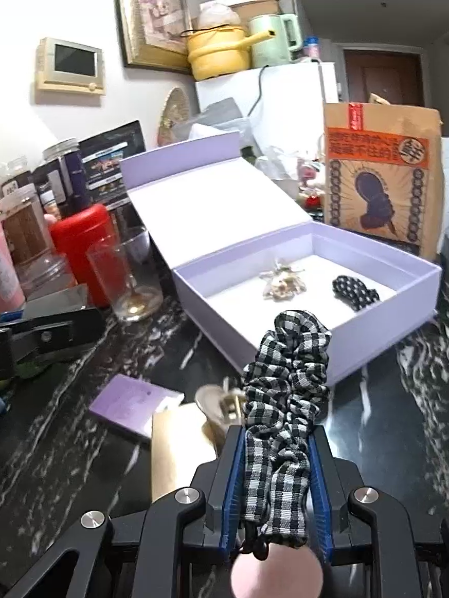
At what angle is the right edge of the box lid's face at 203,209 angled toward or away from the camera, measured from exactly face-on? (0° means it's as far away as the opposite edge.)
Toward by 4°
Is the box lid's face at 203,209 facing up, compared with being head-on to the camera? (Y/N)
Y
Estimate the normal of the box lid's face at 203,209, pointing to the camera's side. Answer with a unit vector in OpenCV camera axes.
x=0.00, y=-0.60, z=-0.80
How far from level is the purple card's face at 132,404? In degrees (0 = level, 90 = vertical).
1°
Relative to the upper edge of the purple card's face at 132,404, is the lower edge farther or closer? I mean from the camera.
Closer
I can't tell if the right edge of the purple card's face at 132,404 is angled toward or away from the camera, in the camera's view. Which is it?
Toward
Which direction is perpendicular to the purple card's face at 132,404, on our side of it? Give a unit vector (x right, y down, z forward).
x=-0.22, y=-0.84, z=-0.49
